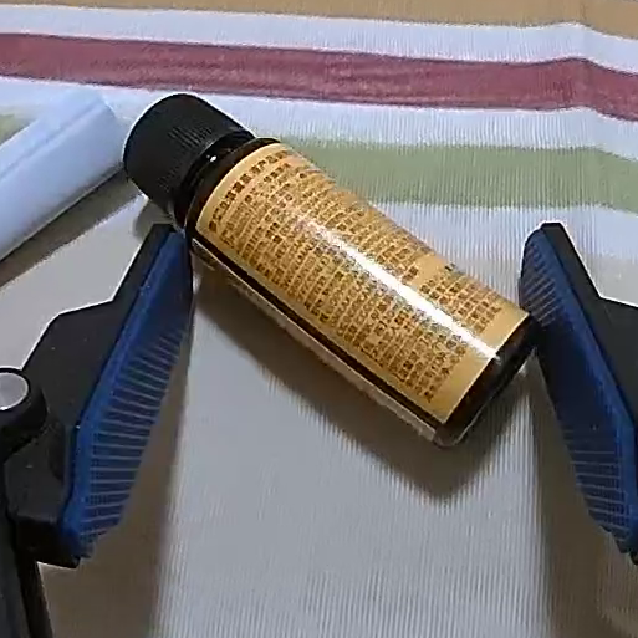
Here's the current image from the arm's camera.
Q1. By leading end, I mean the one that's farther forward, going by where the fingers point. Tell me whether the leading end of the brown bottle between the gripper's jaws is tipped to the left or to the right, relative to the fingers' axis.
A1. to the left

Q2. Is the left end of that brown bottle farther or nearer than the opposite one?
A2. farther

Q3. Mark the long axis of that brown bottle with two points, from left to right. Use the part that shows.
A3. 147,110 and 493,401

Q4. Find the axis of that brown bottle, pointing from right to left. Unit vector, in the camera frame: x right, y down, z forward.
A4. [-0.73, -0.64, 0.25]

